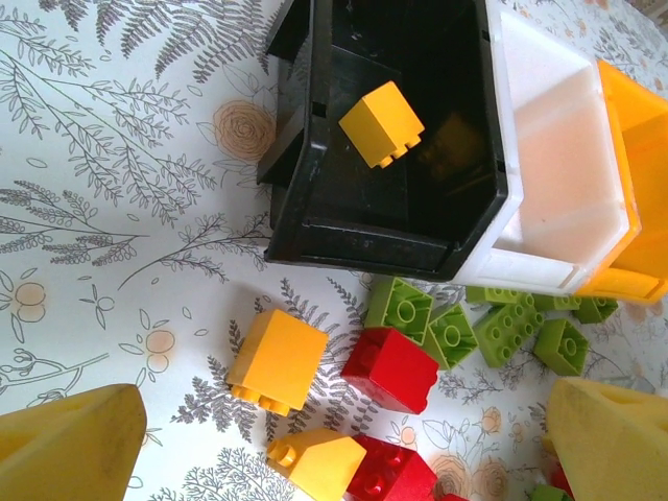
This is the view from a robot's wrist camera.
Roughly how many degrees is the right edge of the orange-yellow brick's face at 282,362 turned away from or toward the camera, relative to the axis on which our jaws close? Away by 28 degrees
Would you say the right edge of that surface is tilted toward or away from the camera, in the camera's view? Away
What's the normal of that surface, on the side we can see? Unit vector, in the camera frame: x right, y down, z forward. x=0.45, y=-0.23, z=-0.86
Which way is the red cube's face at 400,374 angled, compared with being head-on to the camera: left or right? Right
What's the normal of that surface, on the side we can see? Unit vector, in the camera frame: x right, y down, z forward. x=0.44, y=-0.24, z=-0.86
